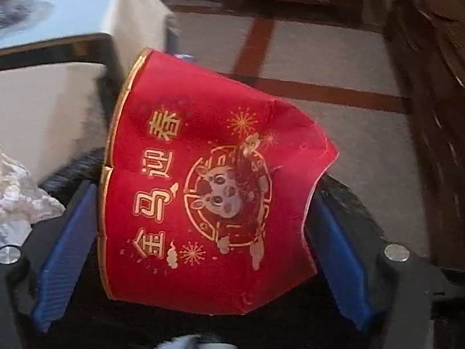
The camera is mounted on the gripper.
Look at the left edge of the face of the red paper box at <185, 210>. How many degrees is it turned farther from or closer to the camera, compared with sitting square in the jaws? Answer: 0 deg
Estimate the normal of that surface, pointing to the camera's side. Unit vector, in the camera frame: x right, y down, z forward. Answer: (0.10, 0.00, -1.00)
